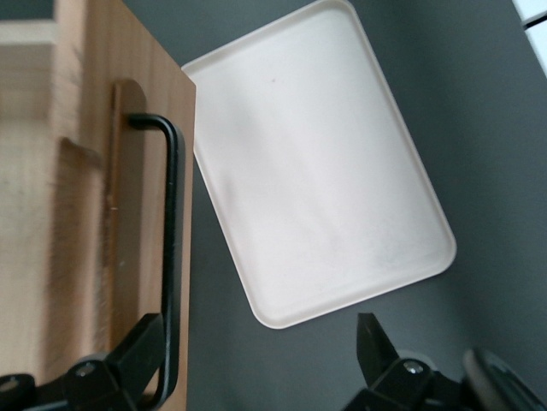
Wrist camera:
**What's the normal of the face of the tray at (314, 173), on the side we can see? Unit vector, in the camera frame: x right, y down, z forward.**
x=-0.16, y=-0.03, z=-0.99

